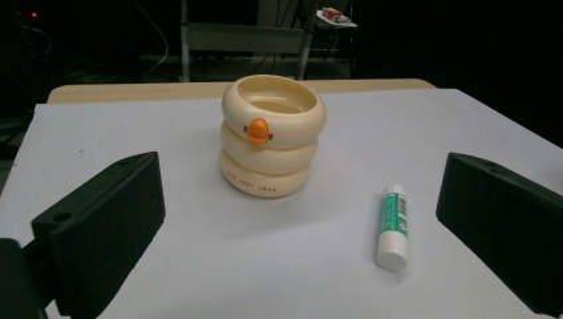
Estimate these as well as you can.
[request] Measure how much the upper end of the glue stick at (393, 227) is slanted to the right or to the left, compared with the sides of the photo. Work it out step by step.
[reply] Ends: upper (393, 185); lower (392, 270)
Result: To the right by 1 deg.
